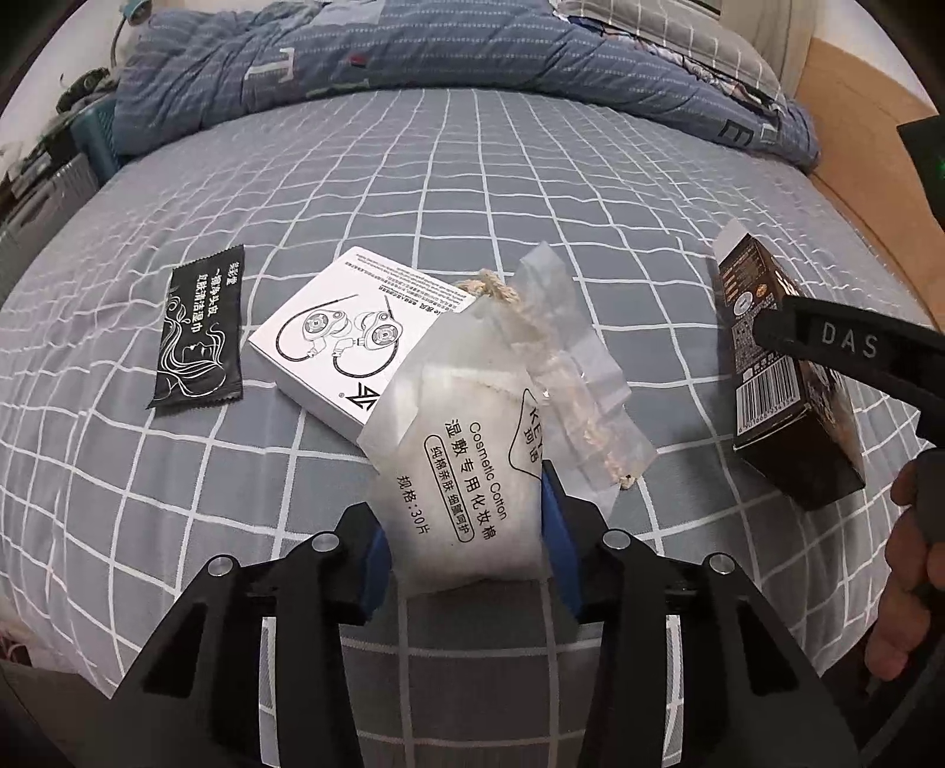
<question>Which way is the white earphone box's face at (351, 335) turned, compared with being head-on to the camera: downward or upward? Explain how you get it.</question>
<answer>Normal (right, down, forward): [0.06, -0.53, -0.85]
Result: Upward</answer>
